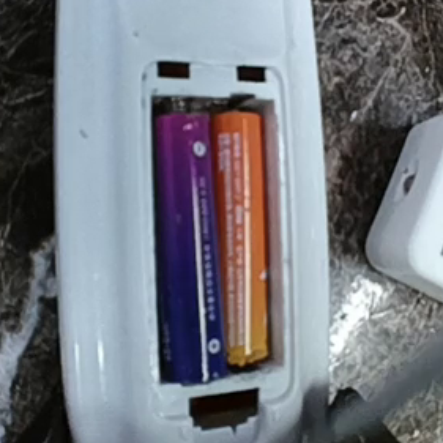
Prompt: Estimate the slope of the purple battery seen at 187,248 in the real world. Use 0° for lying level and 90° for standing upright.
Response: 1°

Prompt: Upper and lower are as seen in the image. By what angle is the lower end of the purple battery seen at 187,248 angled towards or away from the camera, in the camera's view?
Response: Away from the camera by 4°

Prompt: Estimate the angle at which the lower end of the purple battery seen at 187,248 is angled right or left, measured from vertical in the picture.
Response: Right by 2°

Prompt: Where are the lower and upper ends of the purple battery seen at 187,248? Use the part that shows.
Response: 193,383 and 182,113

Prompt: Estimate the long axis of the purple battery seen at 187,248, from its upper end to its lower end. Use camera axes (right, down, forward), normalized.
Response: [0.04, 1.00, 0.01]

